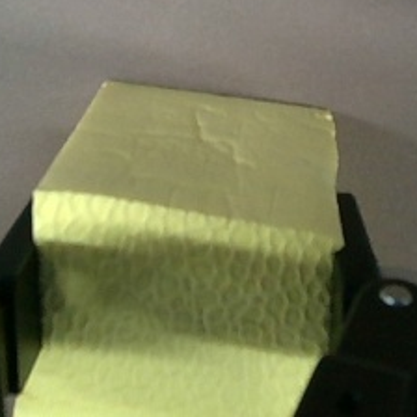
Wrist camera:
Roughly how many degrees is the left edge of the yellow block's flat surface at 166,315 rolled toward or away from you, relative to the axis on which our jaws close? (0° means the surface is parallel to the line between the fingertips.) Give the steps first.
Normal (right, down, forward): x=-0.07, y=0.42, z=-0.90
Line between the fingertips: x=1.00, y=-0.01, z=-0.05
Result: 2° away from me
